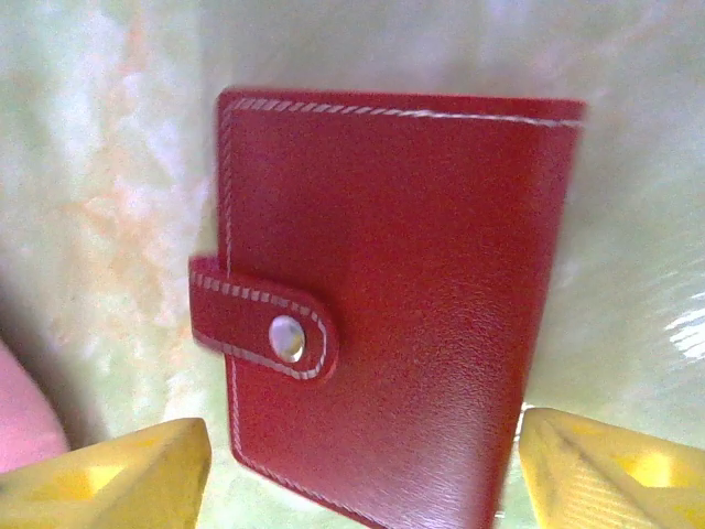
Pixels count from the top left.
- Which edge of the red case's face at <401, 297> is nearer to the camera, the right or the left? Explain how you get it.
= Normal (right, down, forward): [-0.40, 0.27, -0.88]
Result: the right edge
